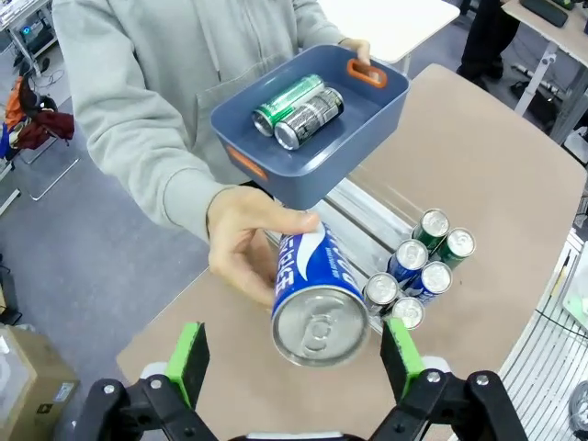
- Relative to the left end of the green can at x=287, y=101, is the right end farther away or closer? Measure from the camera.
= farther away
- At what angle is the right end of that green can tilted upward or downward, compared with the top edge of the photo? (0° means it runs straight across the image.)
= 36 degrees upward
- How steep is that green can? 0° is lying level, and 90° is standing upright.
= 0 degrees
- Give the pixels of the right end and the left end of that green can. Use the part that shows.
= x=321, y=78 and x=255, y=126
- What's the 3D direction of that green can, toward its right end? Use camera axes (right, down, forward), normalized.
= [0.72, -0.66, 0.24]
